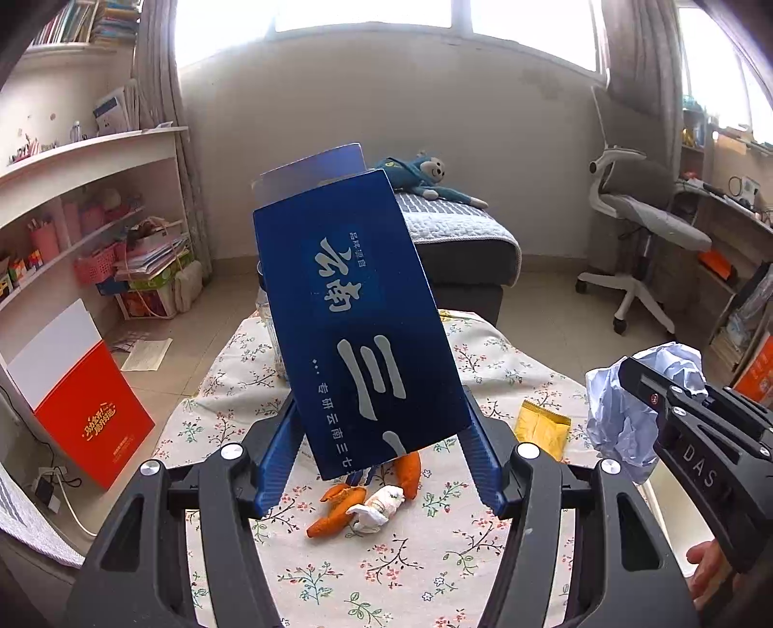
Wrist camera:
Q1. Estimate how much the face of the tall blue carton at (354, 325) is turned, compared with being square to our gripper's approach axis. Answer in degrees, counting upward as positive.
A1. 22

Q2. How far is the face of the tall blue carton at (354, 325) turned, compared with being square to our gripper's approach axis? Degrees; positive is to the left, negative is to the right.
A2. 2

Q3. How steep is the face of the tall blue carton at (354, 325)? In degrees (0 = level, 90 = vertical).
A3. 48°

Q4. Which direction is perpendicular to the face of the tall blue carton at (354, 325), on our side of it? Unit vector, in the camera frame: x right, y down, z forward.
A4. (0.00, -0.14, -0.99)

